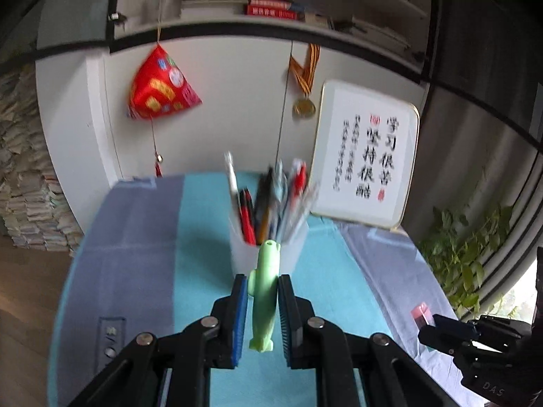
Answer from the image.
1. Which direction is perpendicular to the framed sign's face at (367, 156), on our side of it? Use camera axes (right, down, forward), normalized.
x=-0.06, y=0.20, z=-0.98
